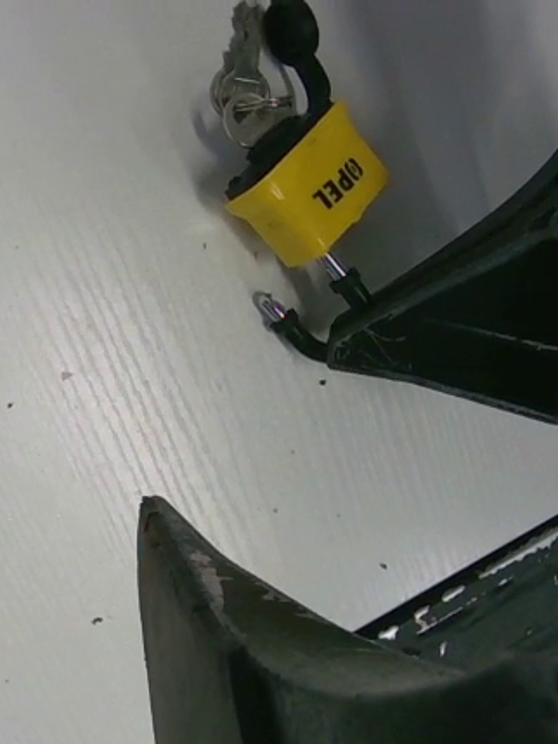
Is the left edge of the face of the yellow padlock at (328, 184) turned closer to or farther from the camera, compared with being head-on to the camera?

closer to the camera

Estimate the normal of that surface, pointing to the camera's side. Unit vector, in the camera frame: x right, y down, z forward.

[0.63, 0.05, -0.78]

